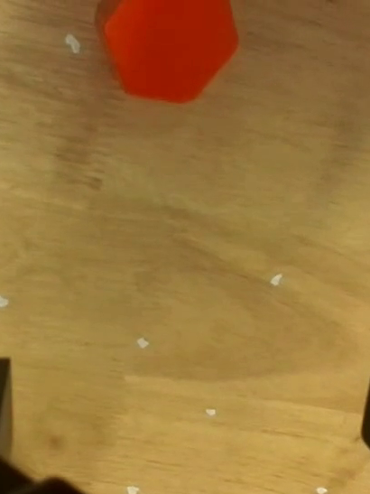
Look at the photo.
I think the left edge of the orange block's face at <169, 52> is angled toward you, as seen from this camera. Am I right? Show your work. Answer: Normal (right, down, forward): x=0.18, y=0.48, z=-0.86
Result: yes
